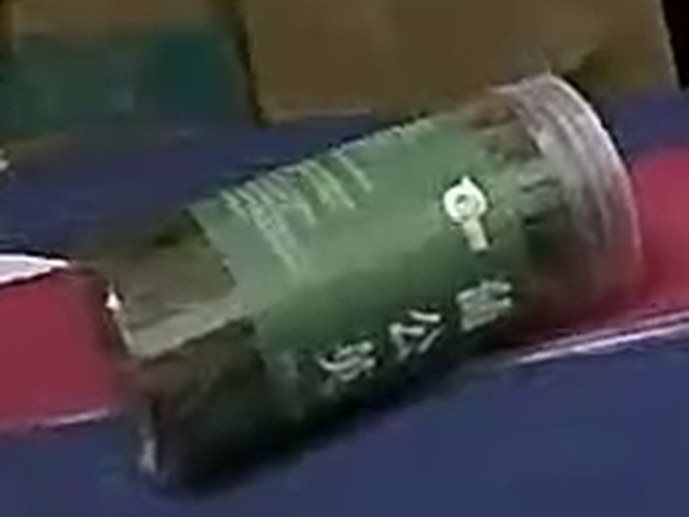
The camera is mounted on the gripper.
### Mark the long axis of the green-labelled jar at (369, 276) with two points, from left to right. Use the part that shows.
(116, 394) and (625, 161)

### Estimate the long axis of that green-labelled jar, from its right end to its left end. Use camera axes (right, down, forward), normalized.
[-0.87, 0.38, -0.32]

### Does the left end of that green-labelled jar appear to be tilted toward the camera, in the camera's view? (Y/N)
Y

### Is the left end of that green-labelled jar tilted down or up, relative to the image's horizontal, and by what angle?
Down by 25 deg.

